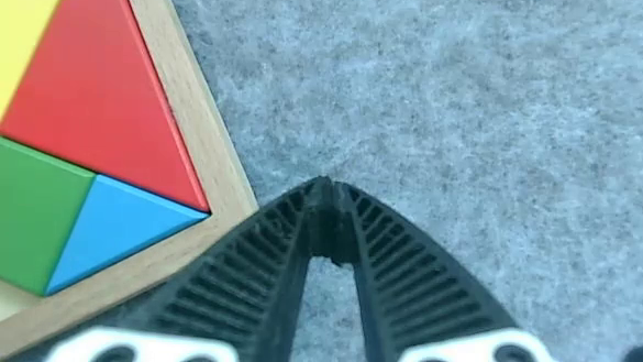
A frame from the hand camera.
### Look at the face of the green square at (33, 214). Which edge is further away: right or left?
Left

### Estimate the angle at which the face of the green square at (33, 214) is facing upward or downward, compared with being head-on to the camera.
2 degrees up

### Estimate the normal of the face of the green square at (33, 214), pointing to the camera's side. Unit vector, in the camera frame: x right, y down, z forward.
x=-0.14, y=-0.05, z=-0.99

